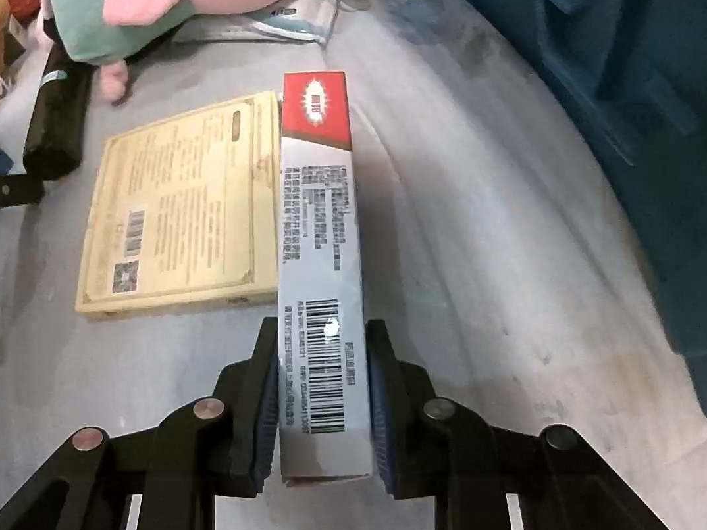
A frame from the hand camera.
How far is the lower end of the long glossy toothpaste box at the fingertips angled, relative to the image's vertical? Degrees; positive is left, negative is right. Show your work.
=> Ends: lower 324,483; upper 316,70
Result: -1
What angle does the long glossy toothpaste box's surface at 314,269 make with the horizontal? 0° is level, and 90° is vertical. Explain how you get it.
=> Normal (right, down, forward): x=0.02, y=-0.28, z=-0.96
Up: x=-0.13, y=-0.33, z=-0.93
Result: 9°
